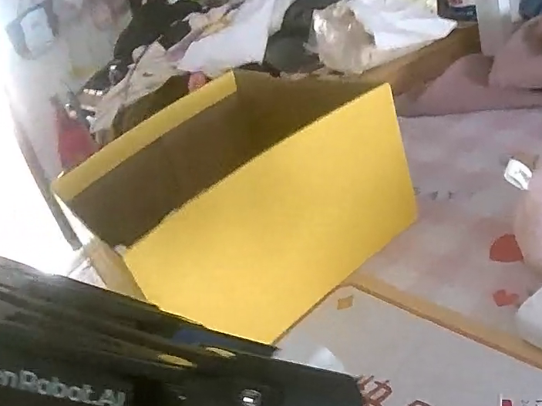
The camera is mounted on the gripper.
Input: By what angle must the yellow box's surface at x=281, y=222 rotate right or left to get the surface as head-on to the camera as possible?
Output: turn it 34° left
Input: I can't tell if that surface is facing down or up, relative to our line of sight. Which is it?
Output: down
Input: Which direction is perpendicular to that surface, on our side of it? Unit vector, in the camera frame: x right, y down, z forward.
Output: [0.53, 0.21, -0.82]
